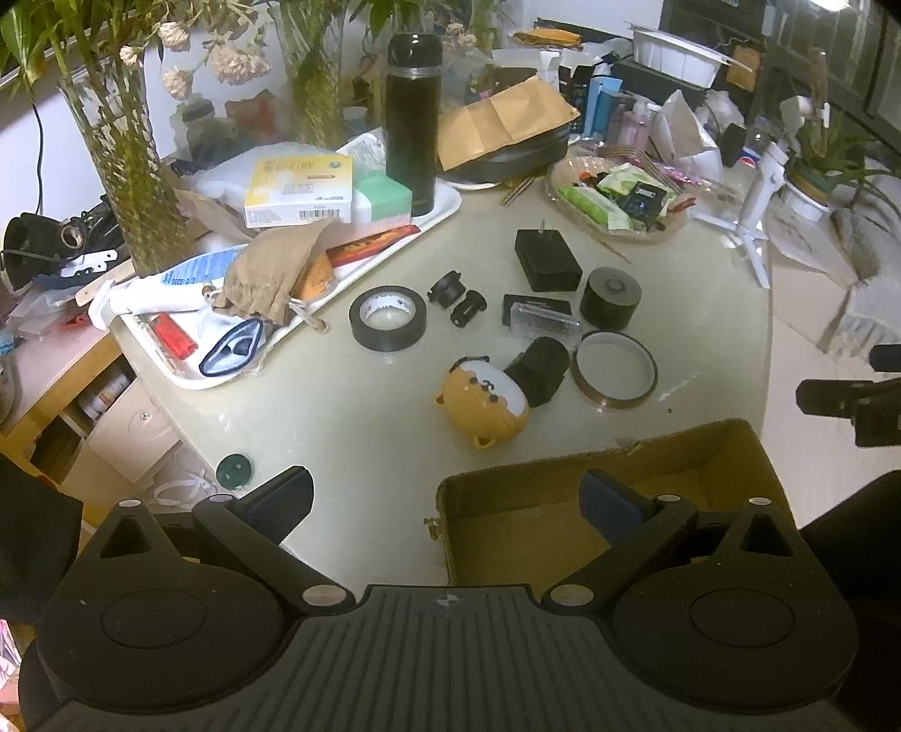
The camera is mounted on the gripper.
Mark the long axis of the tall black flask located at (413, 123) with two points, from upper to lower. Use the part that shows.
(410, 32) and (416, 216)

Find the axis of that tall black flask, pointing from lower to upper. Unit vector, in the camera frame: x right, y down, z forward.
(0.01, -0.64, -0.77)

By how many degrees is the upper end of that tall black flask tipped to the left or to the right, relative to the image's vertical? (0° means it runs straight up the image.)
To the left by 2°

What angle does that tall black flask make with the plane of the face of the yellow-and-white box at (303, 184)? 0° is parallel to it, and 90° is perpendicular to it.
78°

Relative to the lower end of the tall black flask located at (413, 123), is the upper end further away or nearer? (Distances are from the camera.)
Nearer

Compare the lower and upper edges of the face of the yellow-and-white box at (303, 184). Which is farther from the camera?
The upper edge

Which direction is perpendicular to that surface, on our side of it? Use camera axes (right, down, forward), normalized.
(0.19, -0.54, -0.82)

